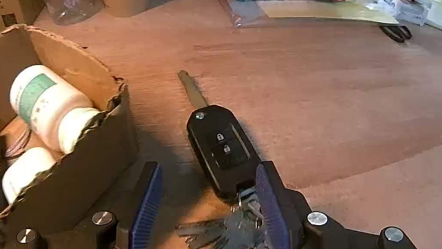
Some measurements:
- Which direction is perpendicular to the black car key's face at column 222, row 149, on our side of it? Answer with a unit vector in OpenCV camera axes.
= [0.10, -0.54, -0.84]
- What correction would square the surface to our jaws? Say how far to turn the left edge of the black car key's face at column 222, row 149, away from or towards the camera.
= Turn it 3° away from the camera.
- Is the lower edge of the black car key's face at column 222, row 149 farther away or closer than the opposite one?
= Closer.
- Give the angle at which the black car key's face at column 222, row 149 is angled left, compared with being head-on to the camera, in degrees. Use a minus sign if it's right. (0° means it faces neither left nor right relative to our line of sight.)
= -7
